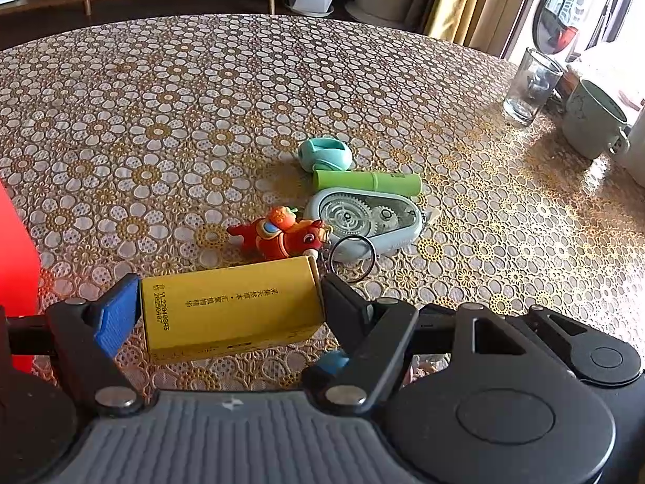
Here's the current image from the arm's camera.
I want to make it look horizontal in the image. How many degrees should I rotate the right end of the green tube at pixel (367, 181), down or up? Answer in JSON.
{"turn": "up", "degrees": 4}
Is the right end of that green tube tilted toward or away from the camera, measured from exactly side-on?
away
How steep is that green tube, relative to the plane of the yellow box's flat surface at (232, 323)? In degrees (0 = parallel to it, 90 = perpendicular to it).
1 degree
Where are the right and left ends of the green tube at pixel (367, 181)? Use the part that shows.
(422, 185) and (312, 177)
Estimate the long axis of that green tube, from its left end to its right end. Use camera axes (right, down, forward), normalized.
(0.96, 0.05, 0.26)
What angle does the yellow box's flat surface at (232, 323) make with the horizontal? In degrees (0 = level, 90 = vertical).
10 degrees
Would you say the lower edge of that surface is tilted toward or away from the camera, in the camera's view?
toward
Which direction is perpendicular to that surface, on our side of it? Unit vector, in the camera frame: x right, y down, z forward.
(0.28, -0.41, -0.87)
